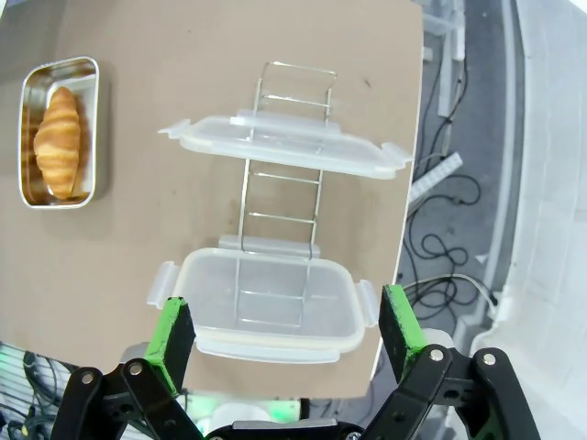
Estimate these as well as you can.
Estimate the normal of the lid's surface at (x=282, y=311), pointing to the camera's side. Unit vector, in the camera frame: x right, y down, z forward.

[0.17, -0.90, -0.41]

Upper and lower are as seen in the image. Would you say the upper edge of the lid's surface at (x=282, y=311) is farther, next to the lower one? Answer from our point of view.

Yes.

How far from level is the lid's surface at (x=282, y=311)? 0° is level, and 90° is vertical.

75°.

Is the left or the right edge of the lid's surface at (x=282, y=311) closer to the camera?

Left.

